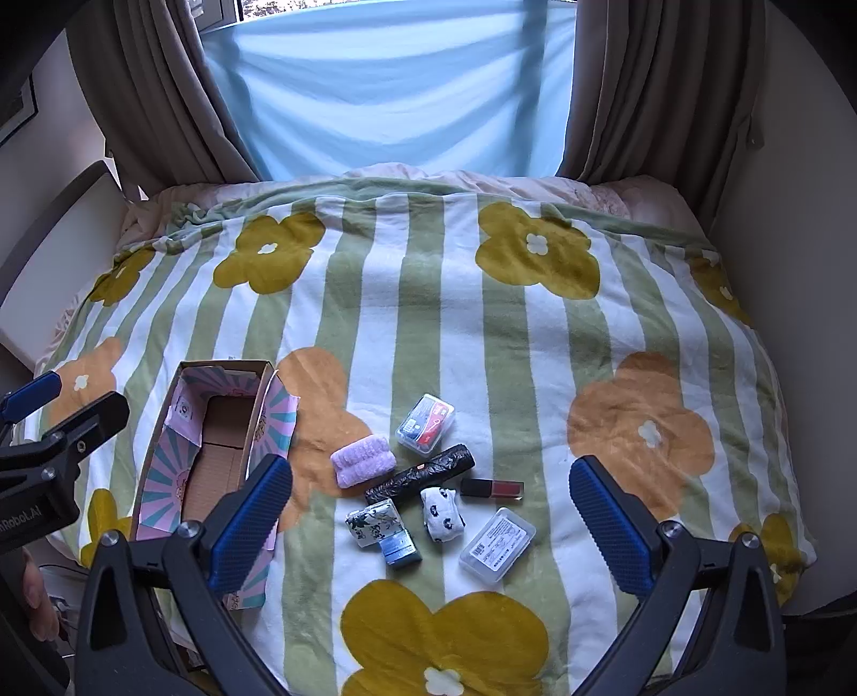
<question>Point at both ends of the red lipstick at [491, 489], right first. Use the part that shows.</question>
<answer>[523, 492] and [459, 485]</answer>
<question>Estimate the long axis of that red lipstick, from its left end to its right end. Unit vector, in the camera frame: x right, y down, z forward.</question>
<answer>(0.99, 0.12, -0.10)</answer>
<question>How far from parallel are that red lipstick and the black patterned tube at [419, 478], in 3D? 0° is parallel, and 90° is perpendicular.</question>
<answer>32 degrees.</answer>
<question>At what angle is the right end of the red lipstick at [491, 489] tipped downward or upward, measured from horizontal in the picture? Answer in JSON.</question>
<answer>{"direction": "down", "degrees": 6}</answer>
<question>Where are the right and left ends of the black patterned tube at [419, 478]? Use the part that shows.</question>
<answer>[472, 455] and [365, 500]</answer>
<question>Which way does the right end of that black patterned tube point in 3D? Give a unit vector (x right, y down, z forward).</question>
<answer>(0.92, -0.36, 0.18)</answer>
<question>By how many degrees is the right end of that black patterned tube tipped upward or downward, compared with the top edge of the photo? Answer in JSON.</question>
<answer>{"direction": "up", "degrees": 23}</answer>
